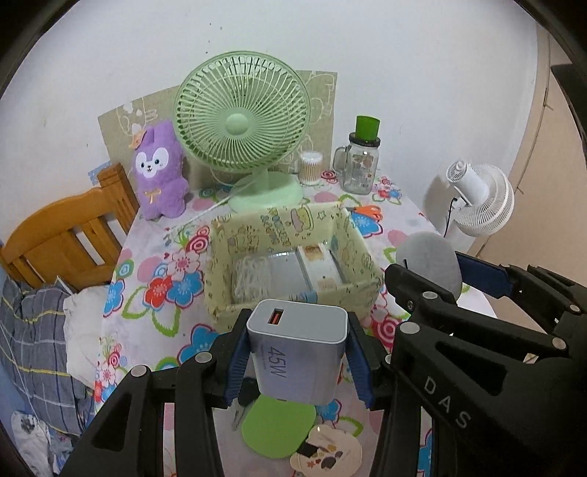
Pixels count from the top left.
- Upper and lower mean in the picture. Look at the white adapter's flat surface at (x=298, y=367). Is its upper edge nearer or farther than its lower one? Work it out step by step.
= Normal (right, down, forward): (-0.19, 0.30, -0.94)
Result: Nearer.
